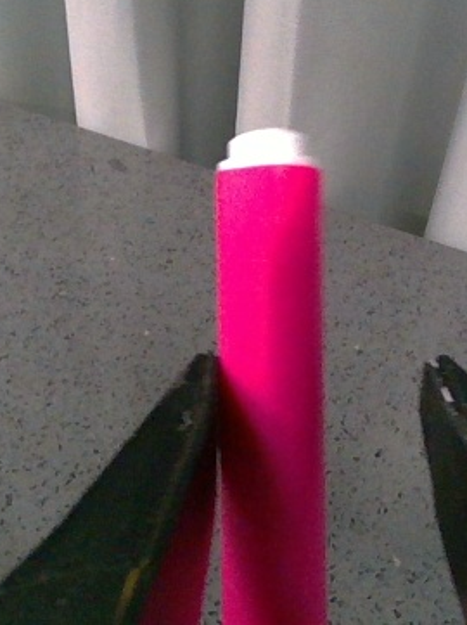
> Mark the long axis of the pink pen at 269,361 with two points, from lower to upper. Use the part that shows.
275,624 and 264,130
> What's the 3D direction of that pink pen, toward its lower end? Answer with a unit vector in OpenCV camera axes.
x=0.03, y=0.99, z=0.16
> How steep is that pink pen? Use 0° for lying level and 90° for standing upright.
54°.
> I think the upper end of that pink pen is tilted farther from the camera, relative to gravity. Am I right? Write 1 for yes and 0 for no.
1
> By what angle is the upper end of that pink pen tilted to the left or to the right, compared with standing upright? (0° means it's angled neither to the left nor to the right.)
To the left by 10°.
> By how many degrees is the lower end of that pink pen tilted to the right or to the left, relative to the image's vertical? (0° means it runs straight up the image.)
To the right by 1°.
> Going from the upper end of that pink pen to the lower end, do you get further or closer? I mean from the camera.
Further.
